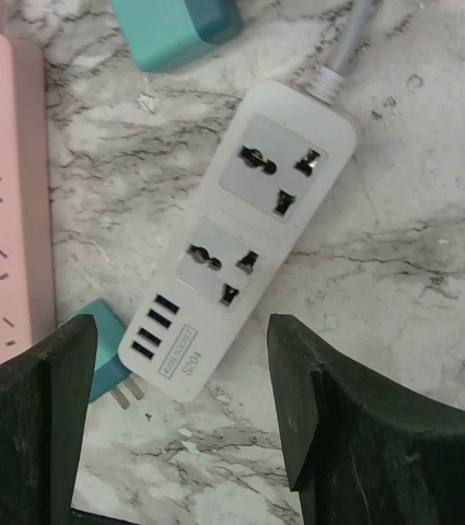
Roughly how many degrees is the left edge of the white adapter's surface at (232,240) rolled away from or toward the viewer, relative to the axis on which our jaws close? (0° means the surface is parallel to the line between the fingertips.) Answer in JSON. {"direction": "away", "degrees": 20}
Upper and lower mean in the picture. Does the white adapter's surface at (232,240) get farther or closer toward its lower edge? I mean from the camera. farther
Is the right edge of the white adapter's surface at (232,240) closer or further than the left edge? closer
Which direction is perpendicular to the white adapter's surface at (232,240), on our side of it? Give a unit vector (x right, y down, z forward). x=-0.29, y=0.30, z=-0.91
